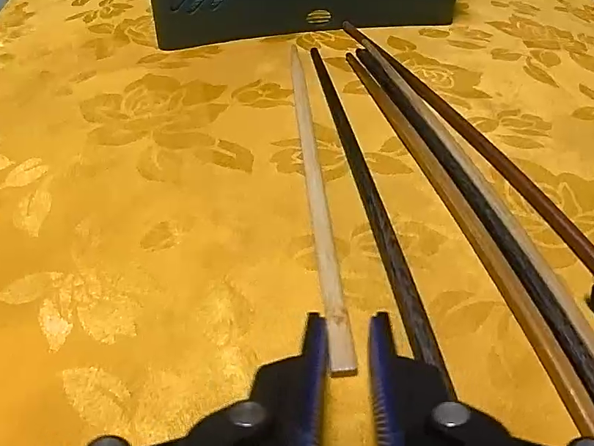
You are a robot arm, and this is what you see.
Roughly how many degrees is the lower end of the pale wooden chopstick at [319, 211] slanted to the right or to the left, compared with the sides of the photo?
To the right by 9°.
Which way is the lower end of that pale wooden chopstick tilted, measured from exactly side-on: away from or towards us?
Towards us.
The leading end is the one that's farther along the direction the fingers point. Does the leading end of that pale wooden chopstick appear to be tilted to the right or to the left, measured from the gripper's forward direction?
To the left.
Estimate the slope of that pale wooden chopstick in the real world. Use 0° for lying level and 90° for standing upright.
1°.
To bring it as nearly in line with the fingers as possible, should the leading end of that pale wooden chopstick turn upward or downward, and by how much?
Turn it downward by 31°.
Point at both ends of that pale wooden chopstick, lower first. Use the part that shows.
[346, 374] and [293, 47]
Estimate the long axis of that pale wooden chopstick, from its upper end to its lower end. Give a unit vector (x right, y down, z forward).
(0.08, 0.73, -0.68)
